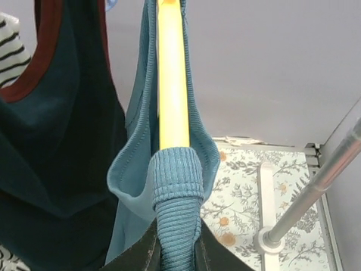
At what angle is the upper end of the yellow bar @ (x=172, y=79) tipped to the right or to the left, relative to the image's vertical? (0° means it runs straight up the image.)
2 degrees left
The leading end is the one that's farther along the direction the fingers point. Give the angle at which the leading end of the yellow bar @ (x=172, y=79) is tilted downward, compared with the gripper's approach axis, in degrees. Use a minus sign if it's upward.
-24
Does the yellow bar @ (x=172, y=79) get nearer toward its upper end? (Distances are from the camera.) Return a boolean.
false
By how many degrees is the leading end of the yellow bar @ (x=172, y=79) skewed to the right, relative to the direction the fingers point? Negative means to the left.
-3
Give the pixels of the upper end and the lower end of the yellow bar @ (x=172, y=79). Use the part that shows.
(x=169, y=0) and (x=175, y=148)
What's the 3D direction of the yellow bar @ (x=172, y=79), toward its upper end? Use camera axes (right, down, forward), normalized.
[-0.04, -0.90, 0.43]
